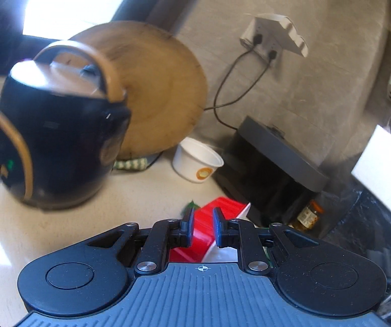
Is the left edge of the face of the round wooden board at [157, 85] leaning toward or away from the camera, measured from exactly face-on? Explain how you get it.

Normal (right, down, forward): (0.40, 0.21, -0.89)
Result: Toward

